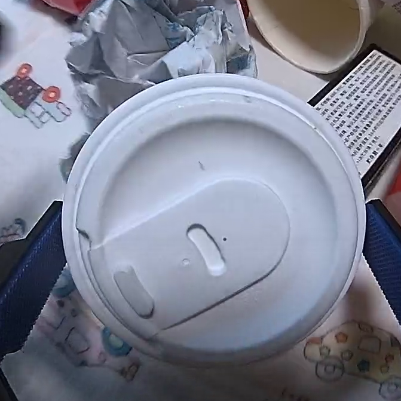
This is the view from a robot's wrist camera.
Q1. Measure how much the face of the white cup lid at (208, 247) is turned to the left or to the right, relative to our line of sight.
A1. 3 deg right

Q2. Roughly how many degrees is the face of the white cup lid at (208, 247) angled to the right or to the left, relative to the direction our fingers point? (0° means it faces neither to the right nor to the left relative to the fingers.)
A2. 4 deg right

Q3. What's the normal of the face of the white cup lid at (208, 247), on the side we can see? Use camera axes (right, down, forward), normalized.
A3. x=0.02, y=-0.04, z=-1.00

